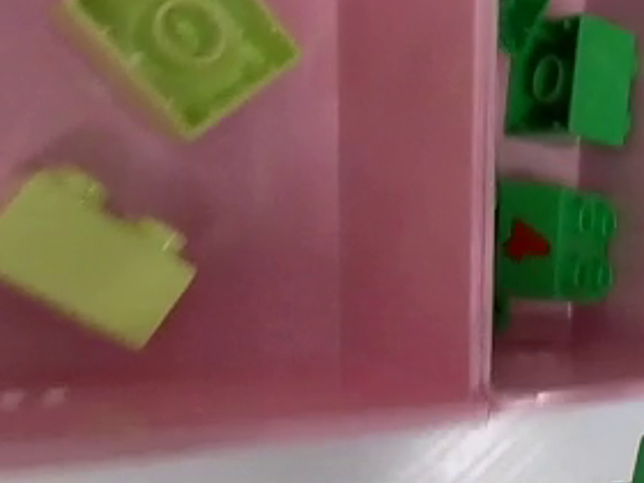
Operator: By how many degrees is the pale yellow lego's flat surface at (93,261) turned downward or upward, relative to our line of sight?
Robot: Downward by 3 deg
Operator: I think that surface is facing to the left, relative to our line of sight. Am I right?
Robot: No
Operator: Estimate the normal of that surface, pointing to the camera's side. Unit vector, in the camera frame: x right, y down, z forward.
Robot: (0.33, 0.03, -0.95)
